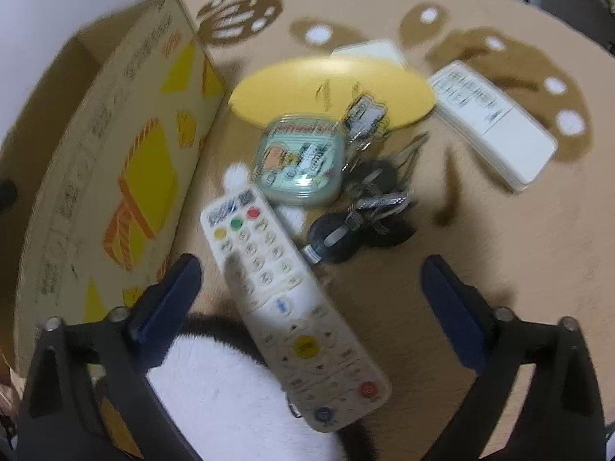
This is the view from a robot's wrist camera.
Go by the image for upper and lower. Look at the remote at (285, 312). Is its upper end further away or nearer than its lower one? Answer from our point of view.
further away
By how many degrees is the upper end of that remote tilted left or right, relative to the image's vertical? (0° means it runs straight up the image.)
left by 30 degrees
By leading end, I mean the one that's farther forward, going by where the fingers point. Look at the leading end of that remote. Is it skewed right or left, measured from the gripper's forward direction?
left
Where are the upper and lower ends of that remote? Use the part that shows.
(226, 194) and (356, 421)
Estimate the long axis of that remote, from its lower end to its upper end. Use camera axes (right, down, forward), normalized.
(-0.49, -0.75, 0.44)
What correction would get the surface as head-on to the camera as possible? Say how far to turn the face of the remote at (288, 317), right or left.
turn it right by 16 degrees
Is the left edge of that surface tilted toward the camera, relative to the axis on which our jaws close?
no
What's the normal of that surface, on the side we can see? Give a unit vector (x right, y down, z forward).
(-0.21, -0.38, -0.90)
